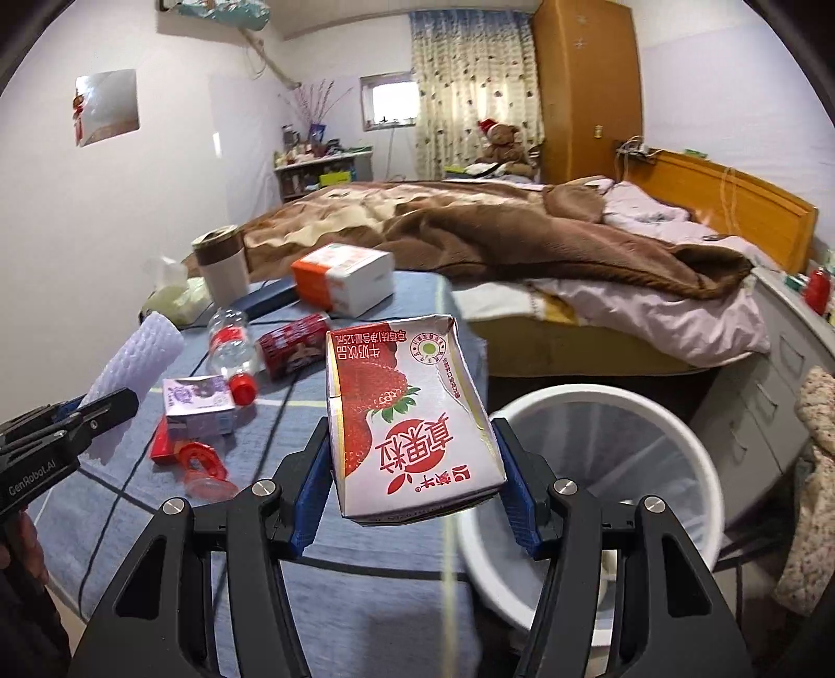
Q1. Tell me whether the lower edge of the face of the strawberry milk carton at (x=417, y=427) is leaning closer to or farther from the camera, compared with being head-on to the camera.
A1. Closer.

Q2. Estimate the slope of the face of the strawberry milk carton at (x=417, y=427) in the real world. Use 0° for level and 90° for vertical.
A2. 16 deg.

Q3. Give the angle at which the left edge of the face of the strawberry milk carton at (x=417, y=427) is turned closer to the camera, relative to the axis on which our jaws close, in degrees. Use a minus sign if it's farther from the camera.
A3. -3

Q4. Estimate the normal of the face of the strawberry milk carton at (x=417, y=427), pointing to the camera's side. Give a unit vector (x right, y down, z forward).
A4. (-0.03, -0.62, -0.78)

